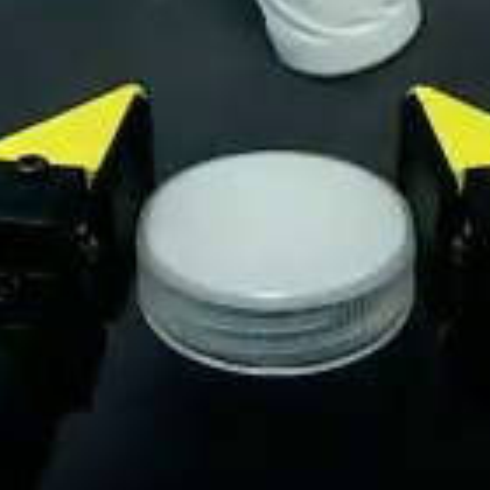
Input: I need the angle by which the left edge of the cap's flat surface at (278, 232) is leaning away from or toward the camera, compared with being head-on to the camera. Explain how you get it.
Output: Normal (right, down, forward): x=-0.05, y=-0.72, z=-0.70
Result: away by 3 degrees
